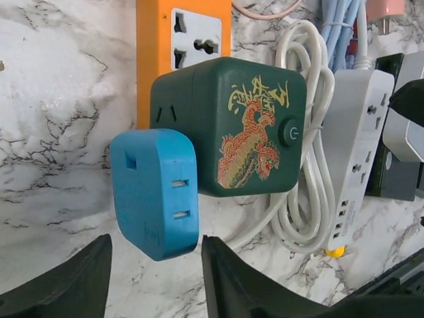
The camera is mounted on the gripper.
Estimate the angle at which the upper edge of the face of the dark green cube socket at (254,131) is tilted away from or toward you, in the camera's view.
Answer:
0°
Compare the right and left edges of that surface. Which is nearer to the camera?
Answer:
The left edge
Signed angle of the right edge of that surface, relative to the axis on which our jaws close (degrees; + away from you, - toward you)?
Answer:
30
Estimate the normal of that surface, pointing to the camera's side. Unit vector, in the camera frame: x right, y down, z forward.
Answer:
x=0.59, y=0.05, z=-0.81
